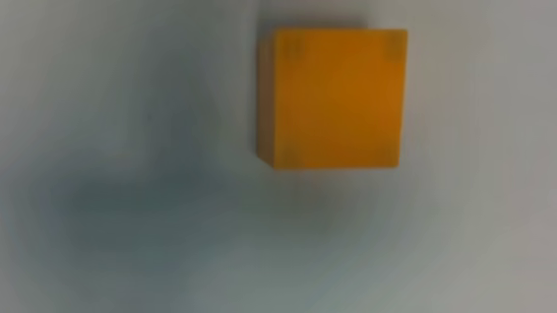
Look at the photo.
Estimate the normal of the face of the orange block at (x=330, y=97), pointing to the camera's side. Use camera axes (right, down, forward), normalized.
x=0.03, y=0.12, z=-0.99

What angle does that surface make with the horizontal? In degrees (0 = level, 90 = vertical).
11 deg

